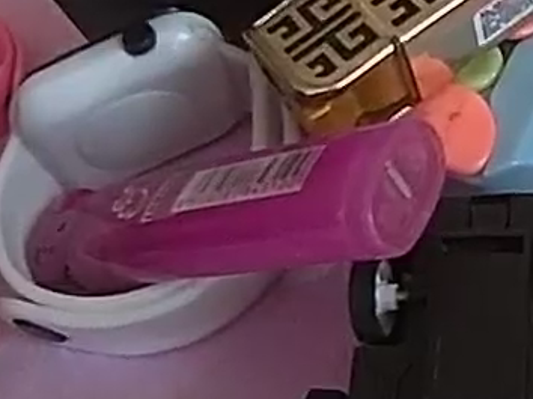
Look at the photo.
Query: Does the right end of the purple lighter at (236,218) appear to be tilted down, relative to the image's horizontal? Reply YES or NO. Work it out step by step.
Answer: Ends: right (448,178); left (25,257)
Result: NO
